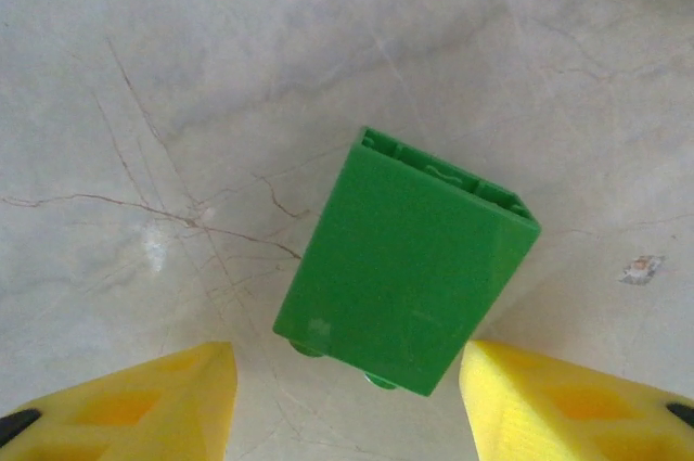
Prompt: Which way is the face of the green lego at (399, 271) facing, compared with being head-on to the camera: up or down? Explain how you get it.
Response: Normal (right, down, forward): [-0.15, 0.42, -0.90]
Result: down

